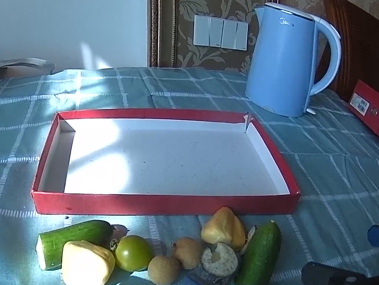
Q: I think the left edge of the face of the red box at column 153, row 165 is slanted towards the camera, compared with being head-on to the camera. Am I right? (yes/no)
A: yes
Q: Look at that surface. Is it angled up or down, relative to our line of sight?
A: up
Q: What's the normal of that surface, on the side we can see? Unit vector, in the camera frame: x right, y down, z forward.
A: x=0.16, y=-0.83, z=-0.54
